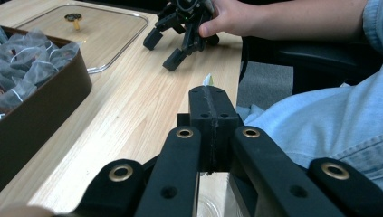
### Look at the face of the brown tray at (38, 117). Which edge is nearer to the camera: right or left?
the left edge

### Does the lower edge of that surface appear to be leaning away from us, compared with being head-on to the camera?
yes

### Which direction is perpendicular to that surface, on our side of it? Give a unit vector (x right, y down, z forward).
(0.97, 0.23, -0.12)

